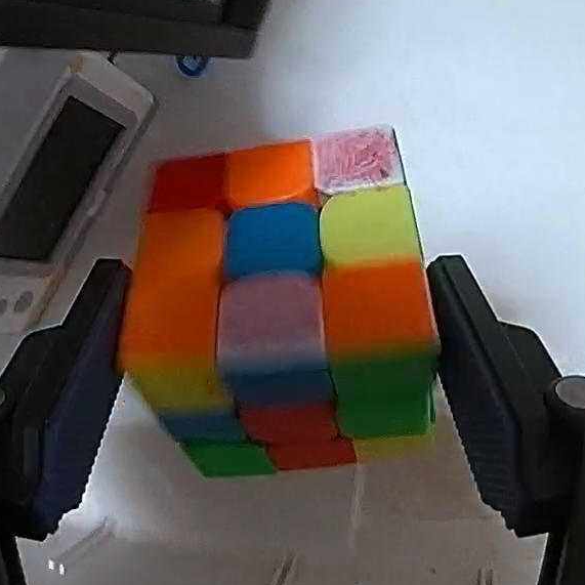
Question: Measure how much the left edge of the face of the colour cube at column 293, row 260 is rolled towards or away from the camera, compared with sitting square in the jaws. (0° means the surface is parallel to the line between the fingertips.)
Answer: away from the camera by 11 degrees

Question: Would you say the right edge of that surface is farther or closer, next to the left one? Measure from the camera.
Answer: closer

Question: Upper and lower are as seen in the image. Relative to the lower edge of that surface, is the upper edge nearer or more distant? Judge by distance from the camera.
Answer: more distant

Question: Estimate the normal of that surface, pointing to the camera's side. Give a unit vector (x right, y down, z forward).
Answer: (-0.17, -0.55, -0.82)

